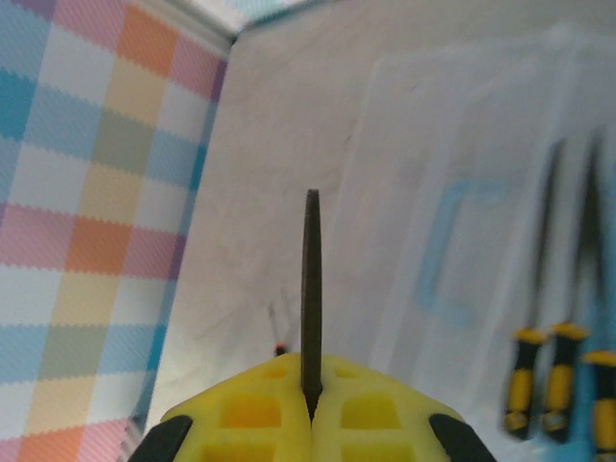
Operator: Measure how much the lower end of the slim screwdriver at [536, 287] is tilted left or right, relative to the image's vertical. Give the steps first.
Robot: Ends: lower [515, 436]; upper [556, 141]
Result: 8 deg left.
